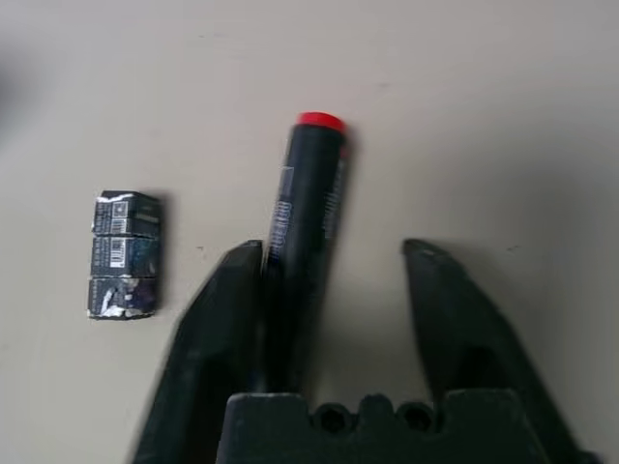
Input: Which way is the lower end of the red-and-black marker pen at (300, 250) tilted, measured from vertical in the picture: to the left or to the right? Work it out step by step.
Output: Ends: lower (278, 392); upper (322, 112)
Result: left
